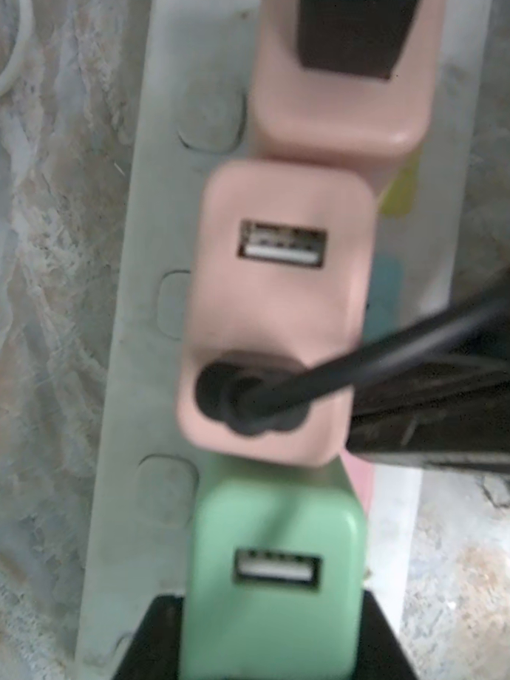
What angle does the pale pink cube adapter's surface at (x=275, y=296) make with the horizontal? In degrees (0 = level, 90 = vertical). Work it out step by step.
Normal (right, down, forward): [-0.07, 0.05, -1.00]
Up: [-0.10, 0.06, -0.99]
Result: 2 degrees

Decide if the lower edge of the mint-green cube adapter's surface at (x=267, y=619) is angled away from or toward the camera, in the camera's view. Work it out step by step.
Normal (right, down, forward): [-0.02, 0.08, -1.00]
Result: away

